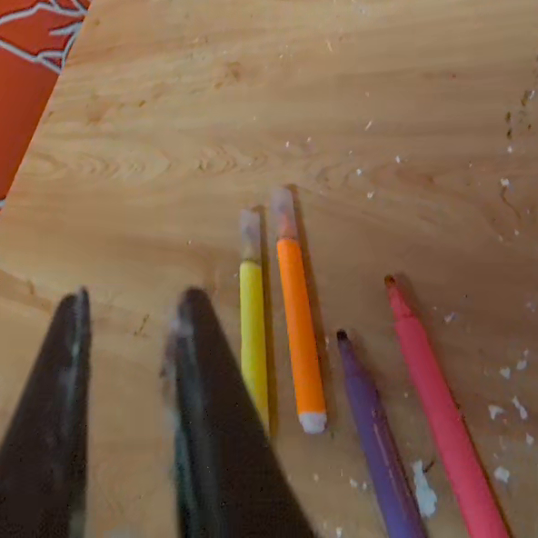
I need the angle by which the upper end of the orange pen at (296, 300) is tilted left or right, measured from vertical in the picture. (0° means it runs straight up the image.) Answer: 8 degrees left
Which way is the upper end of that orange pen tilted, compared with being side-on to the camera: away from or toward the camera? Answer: Away from the camera
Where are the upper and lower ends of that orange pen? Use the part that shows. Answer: (280, 186) and (314, 433)
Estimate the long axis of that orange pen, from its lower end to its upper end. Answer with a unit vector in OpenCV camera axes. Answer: [-0.07, -0.88, 0.47]
